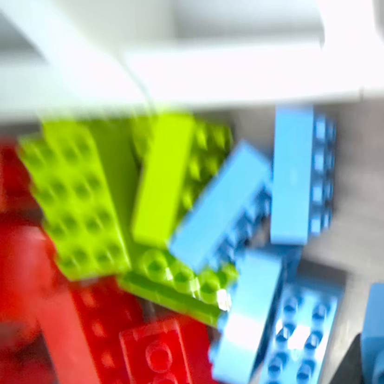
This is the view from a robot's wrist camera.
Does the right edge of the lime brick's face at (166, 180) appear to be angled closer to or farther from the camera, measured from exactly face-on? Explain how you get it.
Normal (right, down, forward): x=-0.54, y=0.08, z=-0.84
Result: closer
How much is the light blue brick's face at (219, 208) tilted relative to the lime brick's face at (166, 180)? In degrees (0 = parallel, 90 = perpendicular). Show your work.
Normal (right, down, forward): x=-0.55, y=0.08, z=-0.83
Other normal: x=-0.54, y=0.08, z=-0.84
Result: 1 degree
